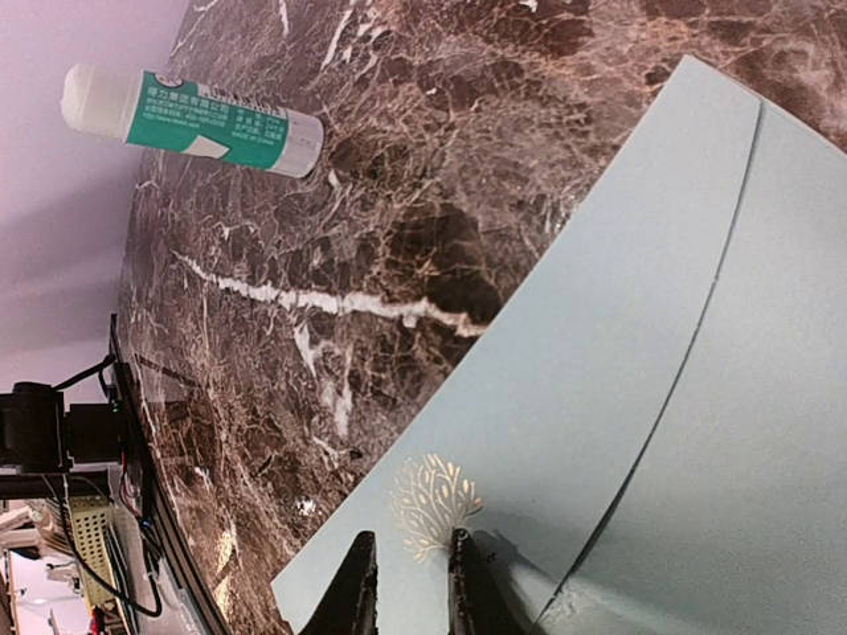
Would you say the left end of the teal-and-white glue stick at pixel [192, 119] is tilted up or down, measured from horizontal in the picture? up
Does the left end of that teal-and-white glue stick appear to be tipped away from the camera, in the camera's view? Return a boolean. false
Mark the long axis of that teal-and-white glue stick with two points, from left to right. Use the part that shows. [61, 95] and [320, 151]
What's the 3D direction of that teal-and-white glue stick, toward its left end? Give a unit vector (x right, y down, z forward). (-0.71, -0.04, -0.70)
